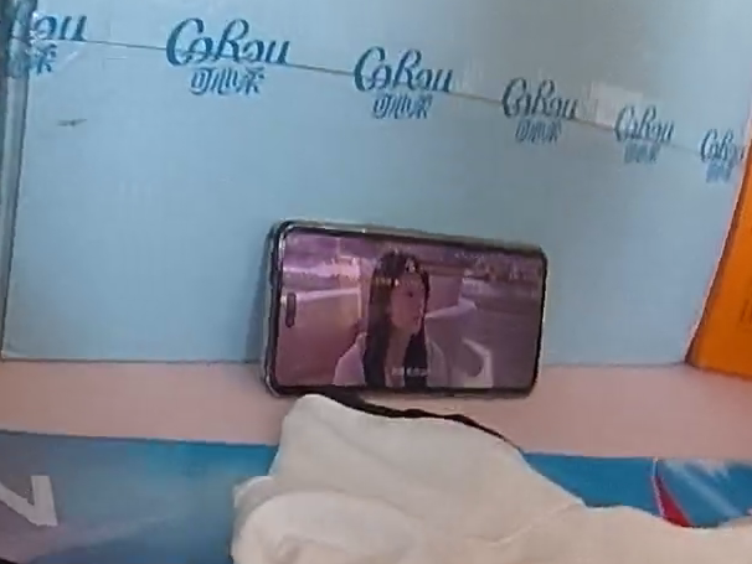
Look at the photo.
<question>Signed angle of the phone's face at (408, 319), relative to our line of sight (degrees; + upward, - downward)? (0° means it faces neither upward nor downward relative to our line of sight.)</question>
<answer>-8</answer>
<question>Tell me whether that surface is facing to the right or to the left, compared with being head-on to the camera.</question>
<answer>to the right</answer>
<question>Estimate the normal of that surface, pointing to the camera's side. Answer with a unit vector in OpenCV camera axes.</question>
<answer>(0.53, 0.08, -0.84)</answer>
